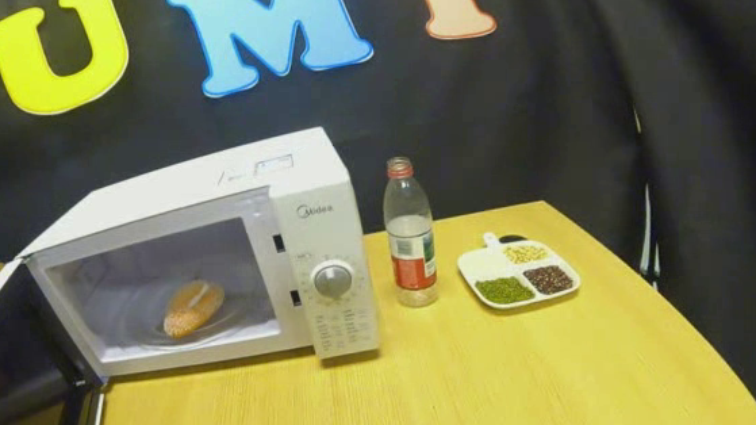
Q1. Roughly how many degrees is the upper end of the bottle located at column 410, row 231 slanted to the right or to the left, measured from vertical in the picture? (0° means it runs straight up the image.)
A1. to the left by 7°

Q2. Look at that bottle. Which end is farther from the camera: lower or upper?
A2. the lower end

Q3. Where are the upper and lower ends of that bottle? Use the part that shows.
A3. column 398, row 157 and column 416, row 306

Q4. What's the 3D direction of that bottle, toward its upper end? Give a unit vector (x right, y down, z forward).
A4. (-0.13, -0.96, -0.23)

